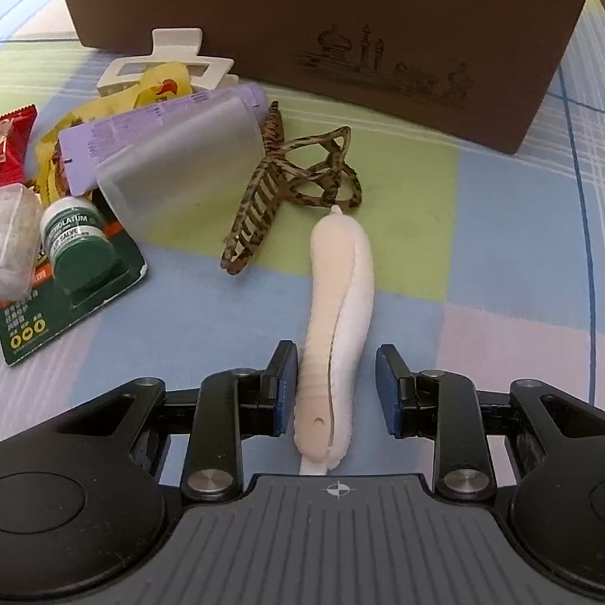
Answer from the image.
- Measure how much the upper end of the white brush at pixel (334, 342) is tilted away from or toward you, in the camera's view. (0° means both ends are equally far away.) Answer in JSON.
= {"direction": "away", "degrees": 20}
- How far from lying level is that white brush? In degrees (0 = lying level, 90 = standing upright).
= 1°
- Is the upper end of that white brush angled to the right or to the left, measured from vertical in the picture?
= right
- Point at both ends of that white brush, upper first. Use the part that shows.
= (353, 207) and (314, 476)
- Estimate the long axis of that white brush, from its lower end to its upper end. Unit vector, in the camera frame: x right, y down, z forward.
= (0.17, -0.91, 0.38)
